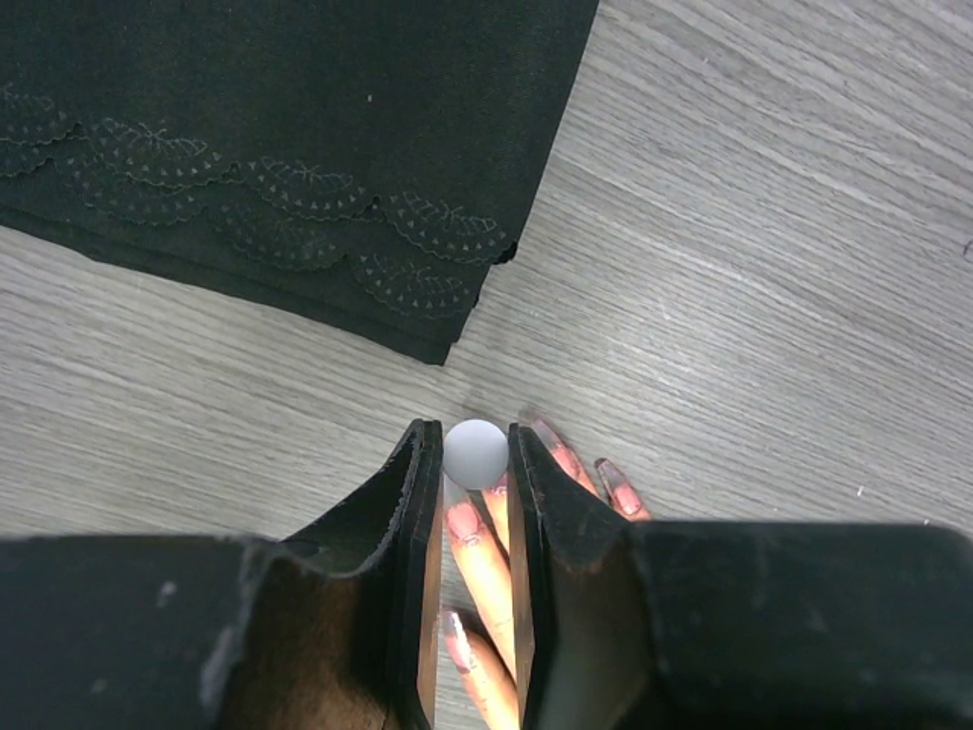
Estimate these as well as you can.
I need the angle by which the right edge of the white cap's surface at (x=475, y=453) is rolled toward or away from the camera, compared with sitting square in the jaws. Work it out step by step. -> Normal (right, down, forward): x=-0.03, y=-0.08, z=-1.00
Line between the fingertips: x=1.00, y=0.00, z=0.01
Result: 3 deg toward
